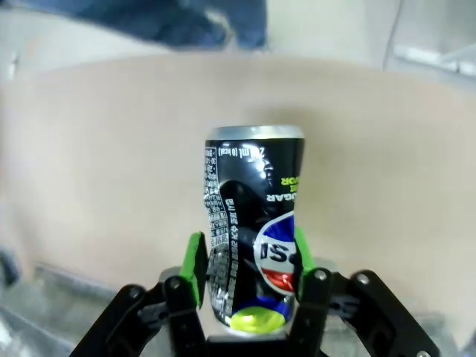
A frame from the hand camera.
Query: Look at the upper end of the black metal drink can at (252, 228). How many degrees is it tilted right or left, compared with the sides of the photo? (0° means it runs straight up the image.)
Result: 0°
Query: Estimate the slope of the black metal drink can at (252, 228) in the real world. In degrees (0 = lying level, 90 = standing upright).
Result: 8°
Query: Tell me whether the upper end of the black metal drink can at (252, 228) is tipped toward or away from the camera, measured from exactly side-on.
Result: toward
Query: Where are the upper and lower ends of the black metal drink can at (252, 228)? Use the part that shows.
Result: (251, 125) and (250, 332)
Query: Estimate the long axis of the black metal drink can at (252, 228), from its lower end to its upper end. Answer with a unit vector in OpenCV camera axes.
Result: (-0.01, -1.00, -0.08)
